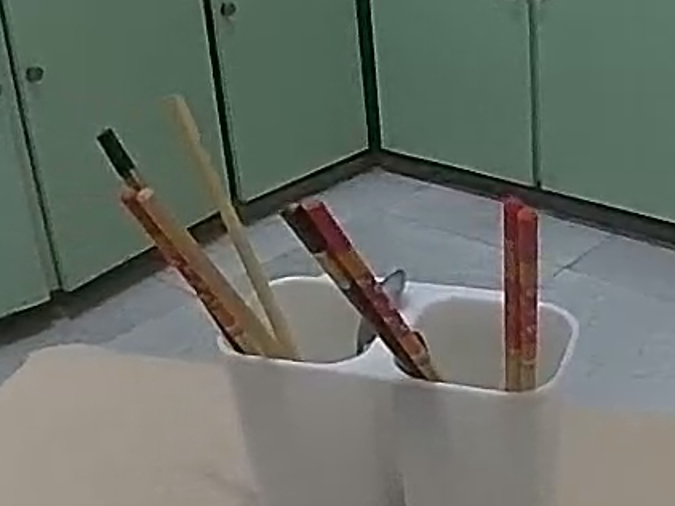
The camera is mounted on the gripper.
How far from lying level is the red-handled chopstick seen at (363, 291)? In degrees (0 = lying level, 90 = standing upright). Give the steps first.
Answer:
Ends: lower (431, 382); upper (295, 200)
Axis, upper to lower (right, down, forward): x=0.46, y=0.62, z=0.63
Up: x=-0.09, y=-0.90, z=-0.42
Result: 60°
